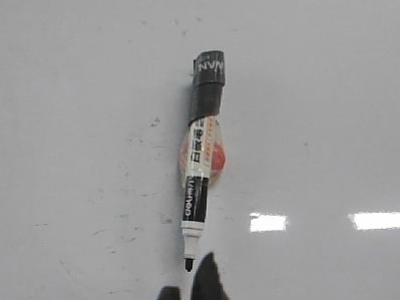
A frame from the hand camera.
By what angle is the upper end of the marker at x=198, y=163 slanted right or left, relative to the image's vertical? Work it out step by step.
Ends: upper x=210, y=50; lower x=187, y=271
Result: 6° right
